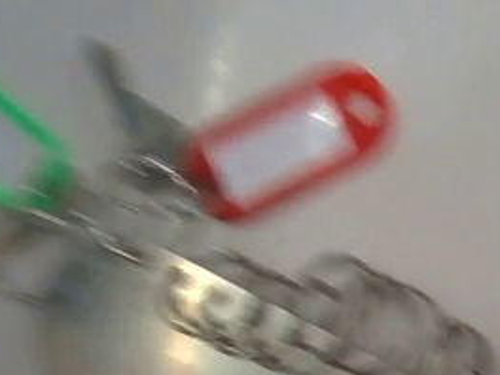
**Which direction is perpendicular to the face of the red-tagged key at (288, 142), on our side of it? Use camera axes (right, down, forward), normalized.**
x=-0.33, y=-0.30, z=-0.89

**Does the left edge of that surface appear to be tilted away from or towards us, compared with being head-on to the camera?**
away

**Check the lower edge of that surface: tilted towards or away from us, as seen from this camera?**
towards

